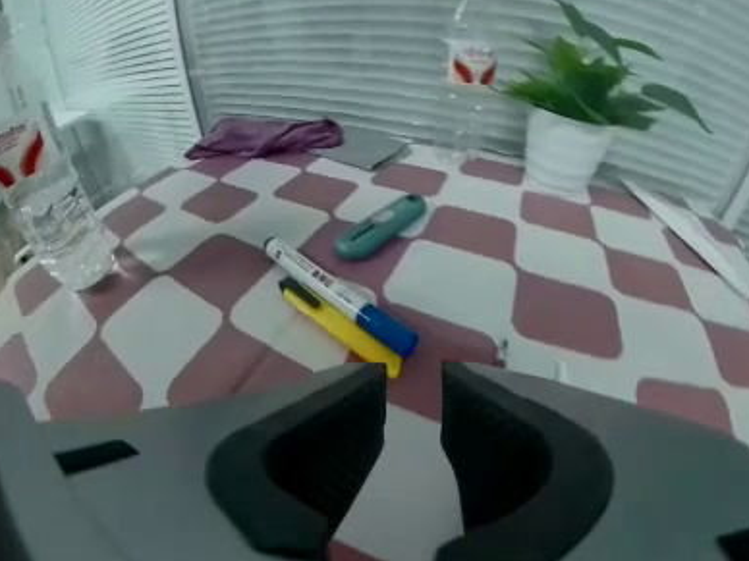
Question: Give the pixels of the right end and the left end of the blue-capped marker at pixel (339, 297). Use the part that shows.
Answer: (414, 347) and (267, 241)

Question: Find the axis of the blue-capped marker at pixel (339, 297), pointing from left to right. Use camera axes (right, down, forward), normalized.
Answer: x=0.76, y=0.47, z=-0.45

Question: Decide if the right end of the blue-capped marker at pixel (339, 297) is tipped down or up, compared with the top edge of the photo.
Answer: down

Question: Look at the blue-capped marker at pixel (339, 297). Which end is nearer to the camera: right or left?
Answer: right

